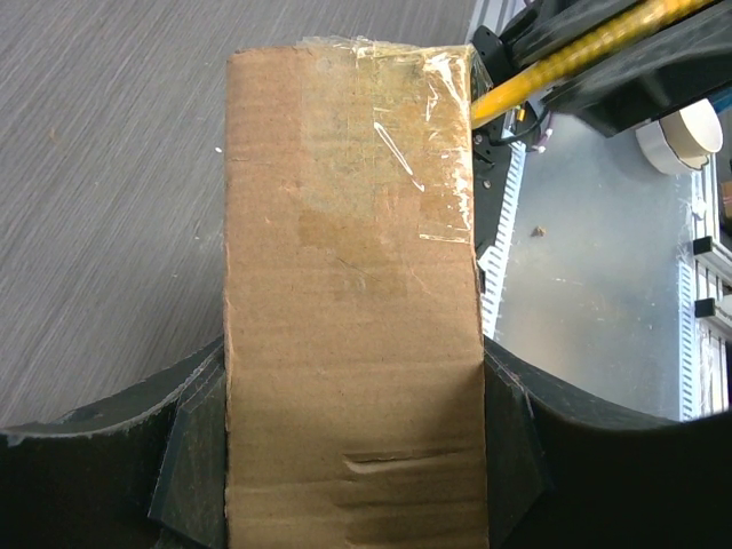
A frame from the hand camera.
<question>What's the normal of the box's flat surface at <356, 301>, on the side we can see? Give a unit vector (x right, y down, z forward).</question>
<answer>[0.06, -0.13, -0.99]</answer>
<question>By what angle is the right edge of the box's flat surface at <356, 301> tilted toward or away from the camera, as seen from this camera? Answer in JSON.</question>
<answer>{"direction": "away", "degrees": 2}</answer>
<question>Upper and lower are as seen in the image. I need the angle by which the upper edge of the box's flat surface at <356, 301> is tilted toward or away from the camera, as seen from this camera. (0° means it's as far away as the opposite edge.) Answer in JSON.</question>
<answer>{"direction": "away", "degrees": 4}</answer>
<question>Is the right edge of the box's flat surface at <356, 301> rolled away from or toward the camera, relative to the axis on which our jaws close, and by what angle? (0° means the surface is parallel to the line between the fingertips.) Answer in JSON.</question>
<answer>{"direction": "away", "degrees": 3}</answer>
